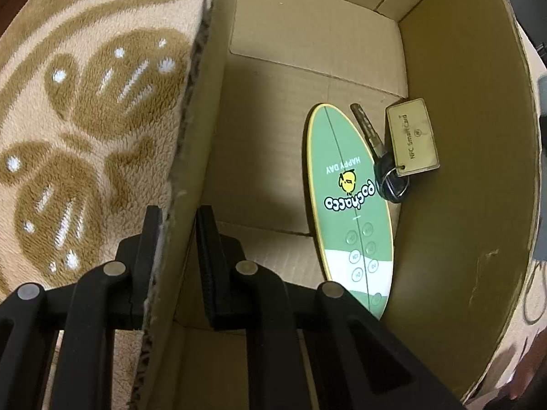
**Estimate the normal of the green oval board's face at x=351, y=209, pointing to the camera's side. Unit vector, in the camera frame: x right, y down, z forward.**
[0.22, 0.02, -0.98]

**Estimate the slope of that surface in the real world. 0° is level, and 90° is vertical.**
2 degrees

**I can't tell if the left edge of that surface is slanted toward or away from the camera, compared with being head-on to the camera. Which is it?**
toward

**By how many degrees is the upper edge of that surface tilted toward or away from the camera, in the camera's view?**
2 degrees toward

